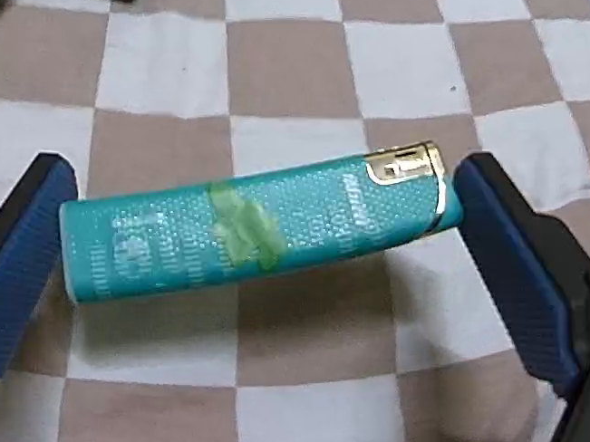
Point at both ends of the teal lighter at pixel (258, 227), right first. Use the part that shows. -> (452, 175) and (61, 260)
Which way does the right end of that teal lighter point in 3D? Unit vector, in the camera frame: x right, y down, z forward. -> [0.96, -0.23, 0.17]
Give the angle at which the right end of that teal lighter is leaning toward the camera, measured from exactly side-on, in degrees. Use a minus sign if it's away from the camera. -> -7
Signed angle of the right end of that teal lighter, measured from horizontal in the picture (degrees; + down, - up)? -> -12
